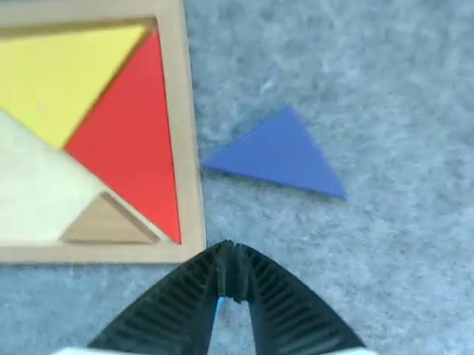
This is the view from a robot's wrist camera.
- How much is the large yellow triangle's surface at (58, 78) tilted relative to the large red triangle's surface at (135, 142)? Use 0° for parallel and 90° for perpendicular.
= 2°
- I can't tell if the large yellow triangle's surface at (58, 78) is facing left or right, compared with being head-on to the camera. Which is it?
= Left
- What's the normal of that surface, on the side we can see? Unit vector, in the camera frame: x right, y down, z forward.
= [-0.13, 0.23, -0.97]
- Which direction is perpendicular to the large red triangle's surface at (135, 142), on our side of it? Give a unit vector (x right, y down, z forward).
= [-0.10, 0.25, -0.96]
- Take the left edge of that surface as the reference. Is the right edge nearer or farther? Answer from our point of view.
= Nearer
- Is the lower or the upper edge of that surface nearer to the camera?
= Upper
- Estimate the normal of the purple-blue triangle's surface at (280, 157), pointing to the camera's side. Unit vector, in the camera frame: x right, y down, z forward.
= [-0.14, 0.22, -0.96]
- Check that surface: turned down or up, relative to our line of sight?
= Down
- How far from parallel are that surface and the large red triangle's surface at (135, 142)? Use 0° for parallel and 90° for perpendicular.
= 3°
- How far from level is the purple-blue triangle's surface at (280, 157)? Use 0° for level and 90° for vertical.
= 1°
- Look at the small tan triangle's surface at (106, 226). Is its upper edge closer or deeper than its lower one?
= Closer
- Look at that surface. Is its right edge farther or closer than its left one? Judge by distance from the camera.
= Closer
